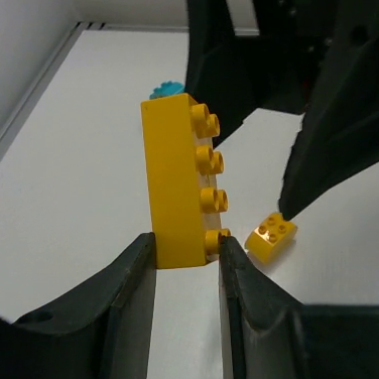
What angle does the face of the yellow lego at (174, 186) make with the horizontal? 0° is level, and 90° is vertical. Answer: 34°
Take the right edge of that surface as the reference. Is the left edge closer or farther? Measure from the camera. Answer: Farther
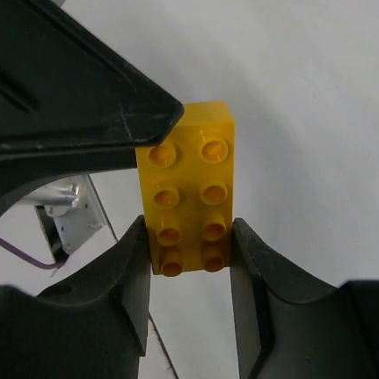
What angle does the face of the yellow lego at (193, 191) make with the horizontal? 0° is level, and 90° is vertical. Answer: 51°
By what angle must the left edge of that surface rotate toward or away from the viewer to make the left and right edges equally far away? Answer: Turn it away from the viewer by 4°
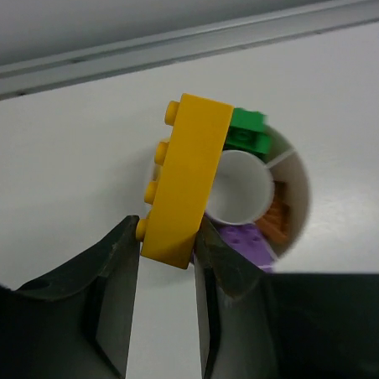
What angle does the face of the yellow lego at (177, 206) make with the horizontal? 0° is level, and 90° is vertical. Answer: 20°
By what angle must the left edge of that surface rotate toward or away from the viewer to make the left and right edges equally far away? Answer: Turn it toward the viewer by 5°
